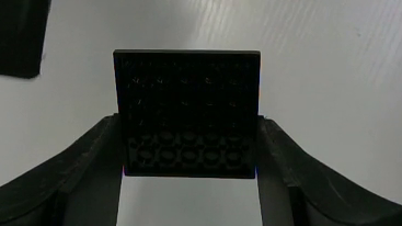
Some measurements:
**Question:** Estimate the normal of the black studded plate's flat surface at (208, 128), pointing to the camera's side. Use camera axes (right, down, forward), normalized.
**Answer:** (-0.05, 0.45, -0.89)

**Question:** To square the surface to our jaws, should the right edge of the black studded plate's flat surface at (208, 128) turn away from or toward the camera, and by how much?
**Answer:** turn it away from the camera by 2°

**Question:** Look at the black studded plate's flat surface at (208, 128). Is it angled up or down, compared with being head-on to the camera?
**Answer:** down

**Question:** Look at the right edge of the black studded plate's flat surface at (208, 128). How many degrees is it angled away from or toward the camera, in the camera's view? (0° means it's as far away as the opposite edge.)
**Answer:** toward by 2°

